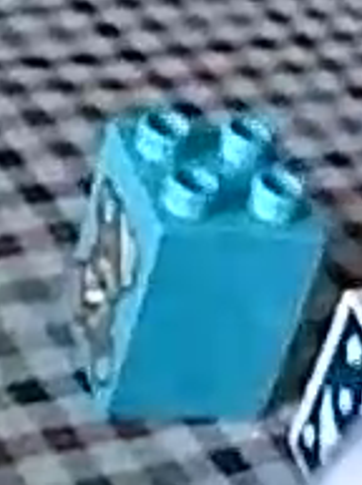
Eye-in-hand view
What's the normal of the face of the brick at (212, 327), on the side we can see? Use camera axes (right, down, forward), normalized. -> x=0.28, y=0.56, z=-0.78
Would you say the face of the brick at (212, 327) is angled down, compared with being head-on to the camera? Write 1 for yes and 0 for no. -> 1
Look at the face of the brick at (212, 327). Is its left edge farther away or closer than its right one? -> closer
